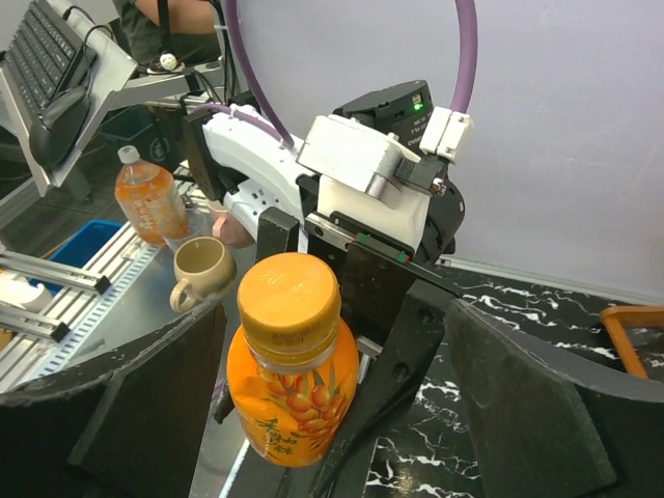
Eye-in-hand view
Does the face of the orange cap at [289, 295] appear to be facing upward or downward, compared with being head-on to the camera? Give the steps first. Normal (right, down, forward): (-0.05, -0.67, -0.74)
Result: up
